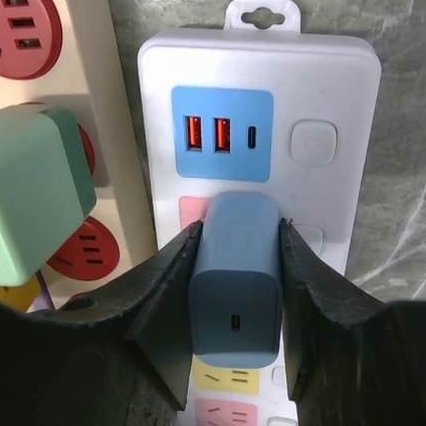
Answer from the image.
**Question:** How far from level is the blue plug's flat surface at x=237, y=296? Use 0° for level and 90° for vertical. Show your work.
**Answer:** Normal (right, down, forward): (-0.13, 0.50, -0.86)
Up: (-0.19, 0.54, -0.82)
Result: 5°

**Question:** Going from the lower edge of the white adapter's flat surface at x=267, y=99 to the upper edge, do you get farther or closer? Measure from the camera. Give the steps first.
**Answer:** Normal (right, down, forward): (-0.18, 0.54, -0.82)
Result: closer

